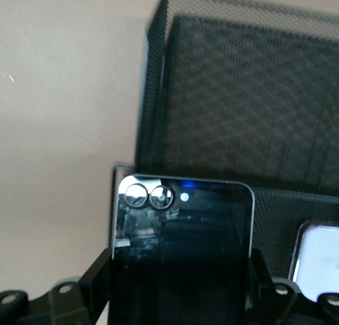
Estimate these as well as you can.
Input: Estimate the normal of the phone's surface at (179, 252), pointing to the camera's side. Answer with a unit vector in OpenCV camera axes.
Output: (-0.11, -0.03, -0.99)
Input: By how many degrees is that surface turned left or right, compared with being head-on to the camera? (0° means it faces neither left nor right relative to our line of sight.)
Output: Left by 4 degrees
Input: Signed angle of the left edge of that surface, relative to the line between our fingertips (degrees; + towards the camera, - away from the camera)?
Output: 0
